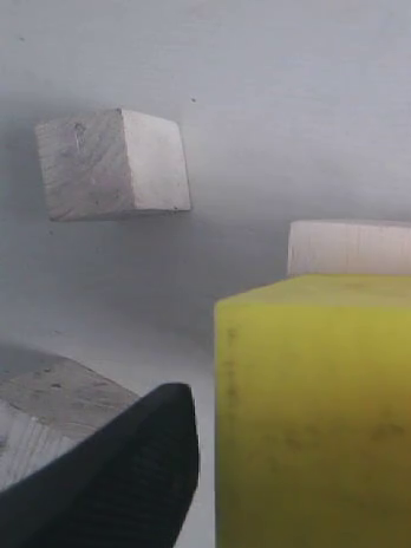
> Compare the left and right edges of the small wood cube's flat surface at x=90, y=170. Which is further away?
the left edge
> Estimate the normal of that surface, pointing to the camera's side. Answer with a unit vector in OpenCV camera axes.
(-0.47, 0.10, -0.88)
